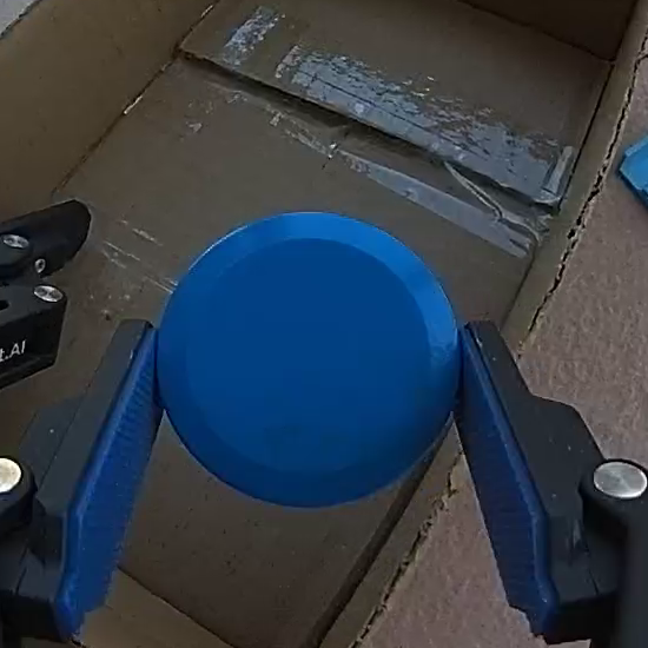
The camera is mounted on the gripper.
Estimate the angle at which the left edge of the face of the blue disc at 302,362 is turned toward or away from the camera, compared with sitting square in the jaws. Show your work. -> Normal (right, down, forward): [0.01, -0.09, -1.00]
Line between the fingertips: [1.00, 0.00, 0.03]
Result: away from the camera by 1°
